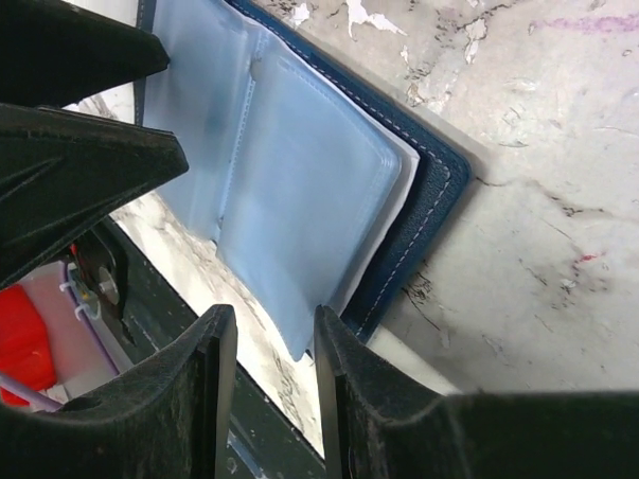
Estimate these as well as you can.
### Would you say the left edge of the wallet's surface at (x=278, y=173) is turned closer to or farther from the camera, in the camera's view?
Farther.

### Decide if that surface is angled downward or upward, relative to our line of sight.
Down.

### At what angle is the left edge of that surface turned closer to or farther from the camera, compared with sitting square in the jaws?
Farther by 48°.

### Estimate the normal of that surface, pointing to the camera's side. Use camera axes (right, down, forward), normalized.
[-0.71, 0.26, -0.65]

